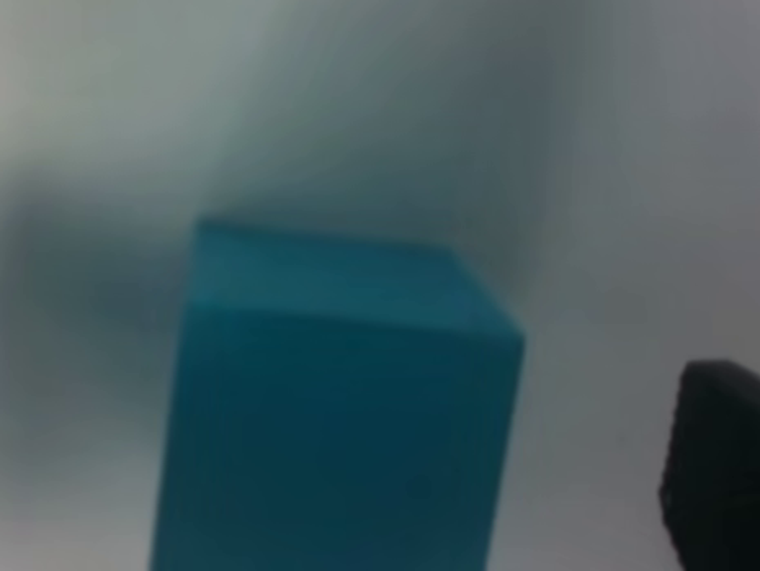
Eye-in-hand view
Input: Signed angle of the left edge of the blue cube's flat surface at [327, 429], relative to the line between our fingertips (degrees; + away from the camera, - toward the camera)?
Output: -2
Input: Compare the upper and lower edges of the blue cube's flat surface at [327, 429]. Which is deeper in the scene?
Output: Lower
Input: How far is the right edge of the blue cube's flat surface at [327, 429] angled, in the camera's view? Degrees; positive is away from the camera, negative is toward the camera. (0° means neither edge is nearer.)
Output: 7
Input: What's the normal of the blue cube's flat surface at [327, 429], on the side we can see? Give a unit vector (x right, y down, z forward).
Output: (0.17, 0.19, -0.97)
